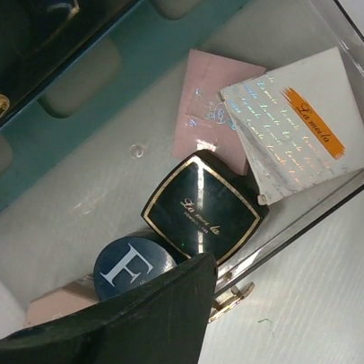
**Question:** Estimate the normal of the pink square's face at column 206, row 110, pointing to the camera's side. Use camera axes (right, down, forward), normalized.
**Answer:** [-0.38, 0.08, -0.92]

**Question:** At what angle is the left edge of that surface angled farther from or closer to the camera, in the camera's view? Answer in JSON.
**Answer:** {"direction": "farther", "degrees": 19}

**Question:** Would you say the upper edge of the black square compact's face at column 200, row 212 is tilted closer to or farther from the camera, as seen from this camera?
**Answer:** Closer

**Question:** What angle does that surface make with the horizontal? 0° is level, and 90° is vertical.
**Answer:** 9 deg

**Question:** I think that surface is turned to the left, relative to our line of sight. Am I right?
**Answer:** Yes

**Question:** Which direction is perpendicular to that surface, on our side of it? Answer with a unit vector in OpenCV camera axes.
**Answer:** [-0.40, 0.23, -0.89]

